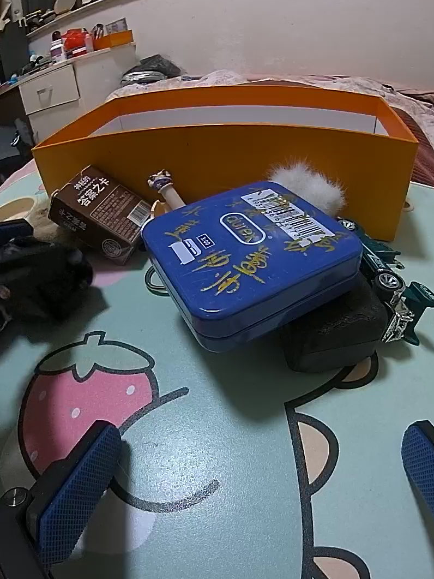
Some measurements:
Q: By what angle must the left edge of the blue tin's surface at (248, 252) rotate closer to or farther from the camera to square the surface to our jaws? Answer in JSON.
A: {"turn": "closer", "degrees": 3}
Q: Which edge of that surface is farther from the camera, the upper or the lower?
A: The upper edge
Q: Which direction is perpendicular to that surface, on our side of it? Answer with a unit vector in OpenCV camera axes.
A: (-0.14, -0.69, -0.71)
